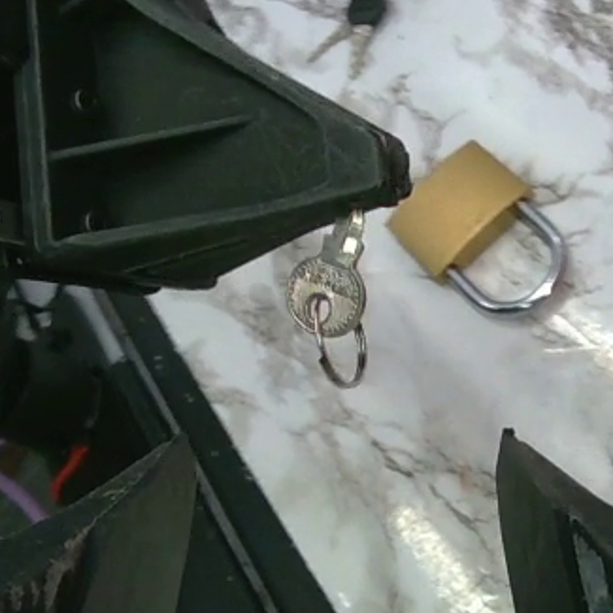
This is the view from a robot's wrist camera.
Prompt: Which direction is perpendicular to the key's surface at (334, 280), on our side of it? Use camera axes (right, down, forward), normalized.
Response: (-0.52, -0.13, -0.84)

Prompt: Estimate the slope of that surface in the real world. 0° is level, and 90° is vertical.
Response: 15°

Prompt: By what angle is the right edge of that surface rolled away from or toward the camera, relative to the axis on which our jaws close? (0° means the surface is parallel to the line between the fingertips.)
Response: 26° toward the camera

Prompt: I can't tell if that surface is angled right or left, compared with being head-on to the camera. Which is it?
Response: left

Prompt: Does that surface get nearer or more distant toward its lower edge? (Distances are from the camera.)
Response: nearer

